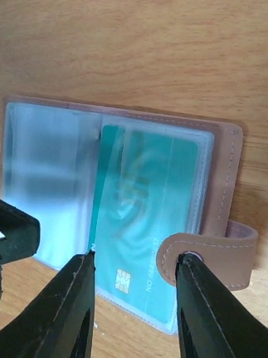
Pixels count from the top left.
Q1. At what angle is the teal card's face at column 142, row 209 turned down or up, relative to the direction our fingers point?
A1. up by 21 degrees

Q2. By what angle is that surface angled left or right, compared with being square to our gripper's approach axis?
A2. left by 36 degrees

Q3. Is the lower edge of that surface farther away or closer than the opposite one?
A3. farther away

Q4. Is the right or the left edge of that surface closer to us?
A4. the right edge

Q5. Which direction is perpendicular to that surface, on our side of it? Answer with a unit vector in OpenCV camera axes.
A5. x=-0.57, y=0.13, z=-0.81

